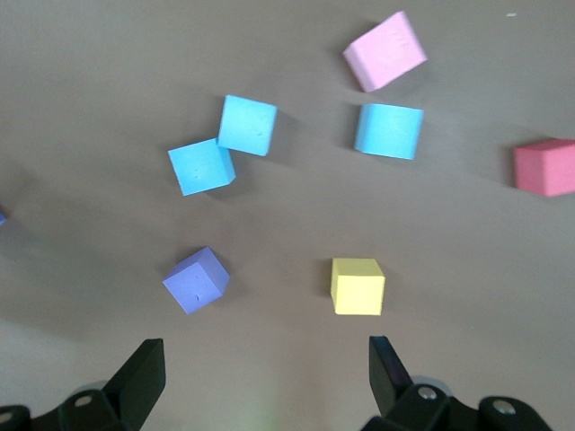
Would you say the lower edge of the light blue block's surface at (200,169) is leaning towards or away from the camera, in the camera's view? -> Away
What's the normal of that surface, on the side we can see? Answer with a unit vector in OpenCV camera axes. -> [0.01, 0.27, -0.96]
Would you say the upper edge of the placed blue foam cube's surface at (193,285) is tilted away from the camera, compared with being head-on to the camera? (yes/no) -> No
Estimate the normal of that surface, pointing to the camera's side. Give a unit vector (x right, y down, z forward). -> [-0.01, 0.26, -0.97]
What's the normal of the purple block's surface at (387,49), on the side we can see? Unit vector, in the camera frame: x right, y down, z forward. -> [-0.06, 0.28, -0.96]
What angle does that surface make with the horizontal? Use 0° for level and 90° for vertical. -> 3 deg
